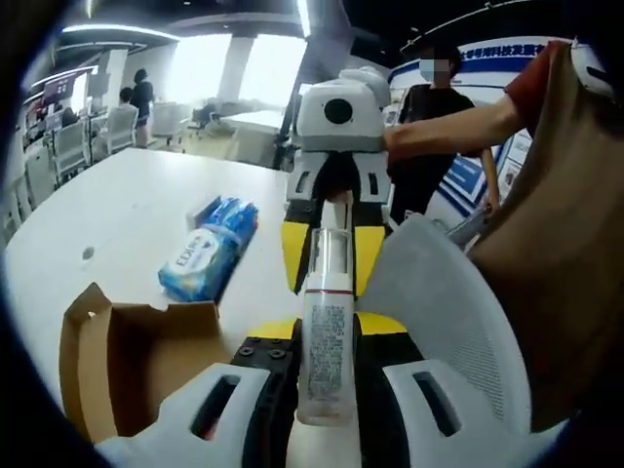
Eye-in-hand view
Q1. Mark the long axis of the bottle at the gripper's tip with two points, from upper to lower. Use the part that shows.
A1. column 331, row 228 and column 321, row 425

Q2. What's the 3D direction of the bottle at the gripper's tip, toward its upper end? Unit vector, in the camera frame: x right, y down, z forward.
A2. (0.08, -0.87, 0.49)

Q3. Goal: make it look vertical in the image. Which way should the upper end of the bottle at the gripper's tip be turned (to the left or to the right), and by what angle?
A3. turn it left by 3°

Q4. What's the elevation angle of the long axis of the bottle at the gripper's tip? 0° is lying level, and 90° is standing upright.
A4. 25°

